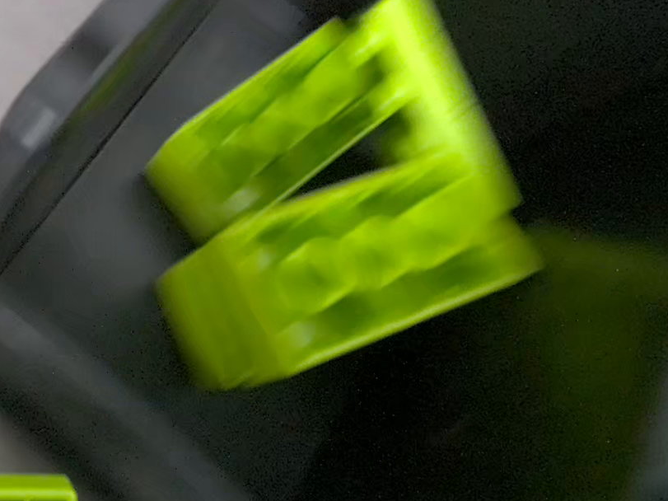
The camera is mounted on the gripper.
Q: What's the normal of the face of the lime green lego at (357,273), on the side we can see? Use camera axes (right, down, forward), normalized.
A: (0.56, -0.26, -0.79)
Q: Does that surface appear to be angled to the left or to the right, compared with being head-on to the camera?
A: Right.
